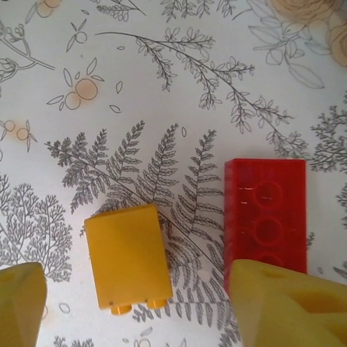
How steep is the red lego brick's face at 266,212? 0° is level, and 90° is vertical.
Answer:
1°
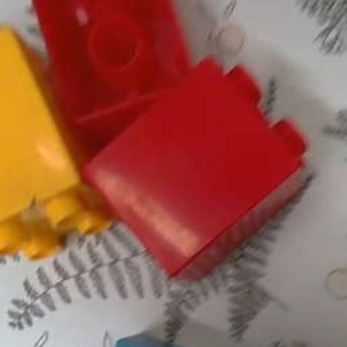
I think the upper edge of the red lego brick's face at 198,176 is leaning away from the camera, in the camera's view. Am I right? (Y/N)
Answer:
Y
